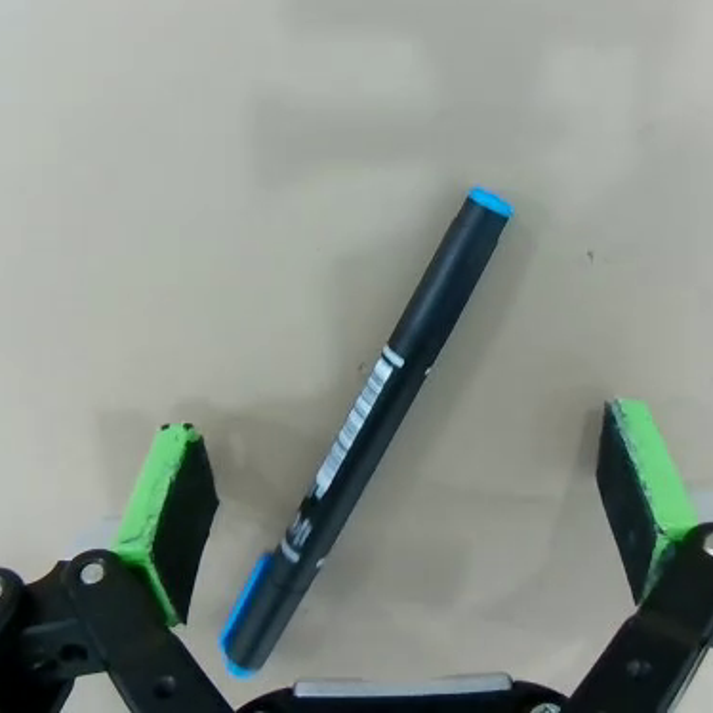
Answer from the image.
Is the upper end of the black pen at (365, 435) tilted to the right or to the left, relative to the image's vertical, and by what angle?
Right by 29 degrees
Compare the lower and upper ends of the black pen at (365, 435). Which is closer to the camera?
Upper
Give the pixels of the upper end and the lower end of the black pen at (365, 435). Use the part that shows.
(496, 195) and (229, 672)
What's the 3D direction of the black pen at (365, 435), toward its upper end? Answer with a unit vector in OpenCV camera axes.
(0.43, -0.83, -0.35)
